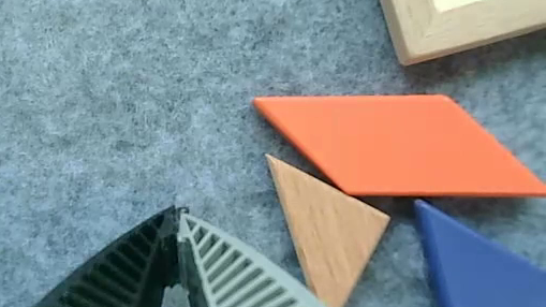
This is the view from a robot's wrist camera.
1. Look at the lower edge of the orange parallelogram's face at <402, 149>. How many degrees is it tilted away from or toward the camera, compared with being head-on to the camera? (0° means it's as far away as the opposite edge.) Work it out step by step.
Normal (right, down, forward): [0.03, -0.08, -1.00]
Result: Toward the camera by 5 degrees.
